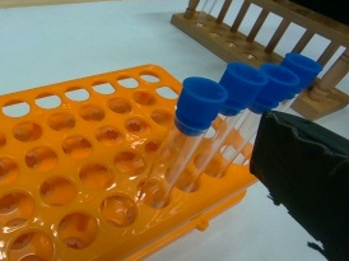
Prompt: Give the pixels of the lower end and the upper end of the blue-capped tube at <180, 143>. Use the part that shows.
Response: <148, 205> and <212, 80>

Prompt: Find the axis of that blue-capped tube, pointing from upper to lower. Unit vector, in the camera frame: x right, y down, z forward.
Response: (-0.29, 0.64, 0.71)

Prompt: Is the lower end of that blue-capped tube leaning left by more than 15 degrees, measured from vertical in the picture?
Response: Yes

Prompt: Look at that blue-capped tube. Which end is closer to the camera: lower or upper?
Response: Upper

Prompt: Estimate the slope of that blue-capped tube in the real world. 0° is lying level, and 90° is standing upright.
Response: 85 degrees

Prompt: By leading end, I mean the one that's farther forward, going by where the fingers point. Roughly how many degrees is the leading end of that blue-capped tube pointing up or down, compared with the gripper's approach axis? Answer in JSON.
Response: {"direction": "down", "degrees": 62}

